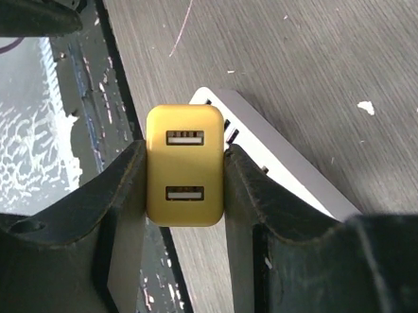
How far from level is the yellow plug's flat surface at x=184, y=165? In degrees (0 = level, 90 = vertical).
46 degrees.
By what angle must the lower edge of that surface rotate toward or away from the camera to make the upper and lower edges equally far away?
Turn it toward the camera by 7 degrees.
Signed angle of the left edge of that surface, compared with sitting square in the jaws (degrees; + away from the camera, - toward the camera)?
0
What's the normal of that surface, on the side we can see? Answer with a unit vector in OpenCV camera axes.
x=0.04, y=0.09, z=-0.99
